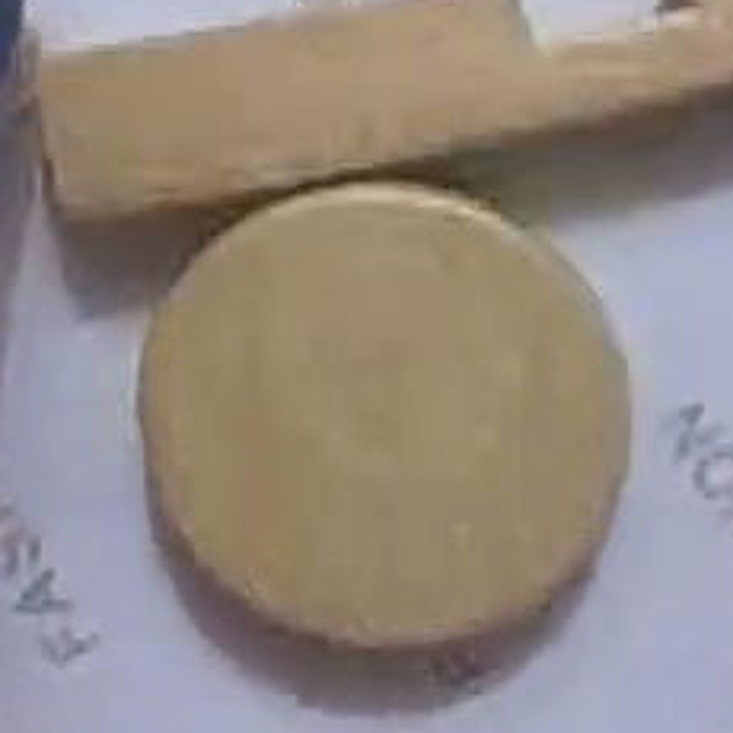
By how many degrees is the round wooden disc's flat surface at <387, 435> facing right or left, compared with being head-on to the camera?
left by 1 degree
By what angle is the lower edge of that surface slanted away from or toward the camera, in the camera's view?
away by 7 degrees
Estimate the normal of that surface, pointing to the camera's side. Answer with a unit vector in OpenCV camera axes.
[-0.03, 0.08, -1.00]
